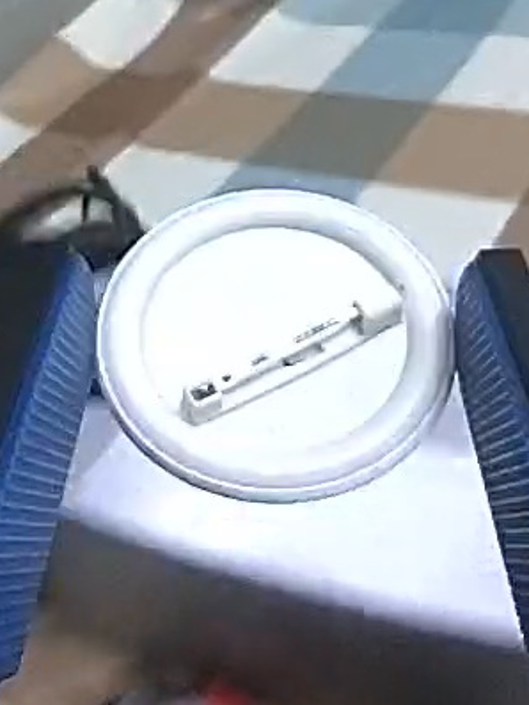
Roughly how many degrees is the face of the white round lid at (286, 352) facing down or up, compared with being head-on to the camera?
21 deg up.

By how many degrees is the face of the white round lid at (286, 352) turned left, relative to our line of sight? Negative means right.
-1

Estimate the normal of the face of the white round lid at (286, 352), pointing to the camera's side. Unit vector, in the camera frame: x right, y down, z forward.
x=-0.01, y=-0.36, z=-0.93

